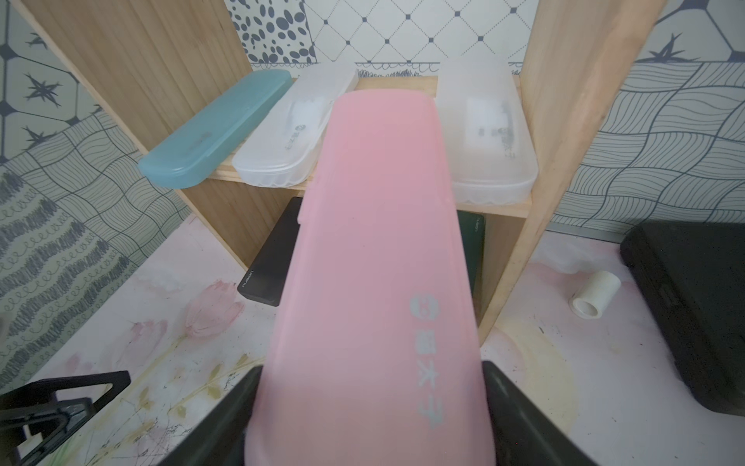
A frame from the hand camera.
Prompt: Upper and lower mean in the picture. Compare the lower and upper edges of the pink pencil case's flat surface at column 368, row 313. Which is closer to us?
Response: the lower edge

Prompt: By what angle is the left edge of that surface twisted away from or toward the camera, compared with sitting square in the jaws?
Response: away from the camera by 1°

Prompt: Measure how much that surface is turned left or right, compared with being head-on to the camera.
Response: left by 1°

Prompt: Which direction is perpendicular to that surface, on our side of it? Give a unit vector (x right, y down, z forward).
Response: [0.00, -0.59, -0.81]

